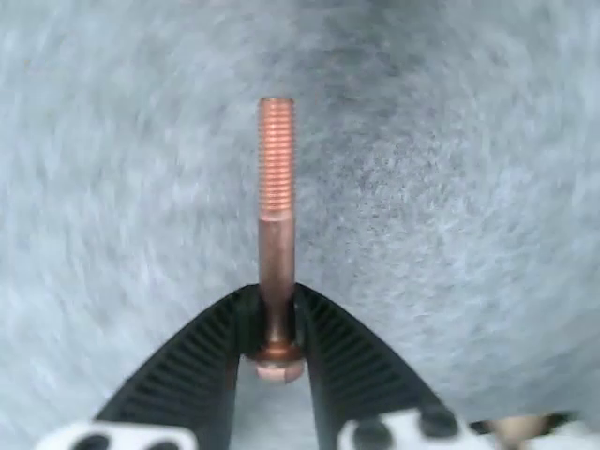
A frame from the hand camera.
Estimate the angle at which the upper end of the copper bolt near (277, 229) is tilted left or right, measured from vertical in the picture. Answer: 1° left
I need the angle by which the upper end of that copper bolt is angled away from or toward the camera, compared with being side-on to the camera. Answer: 8° toward the camera
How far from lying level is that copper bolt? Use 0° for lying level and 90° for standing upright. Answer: 11°
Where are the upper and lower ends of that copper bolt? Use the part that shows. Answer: (276, 97) and (278, 362)
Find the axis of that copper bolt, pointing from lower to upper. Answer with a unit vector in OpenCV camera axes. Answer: (0.00, -0.99, -0.11)
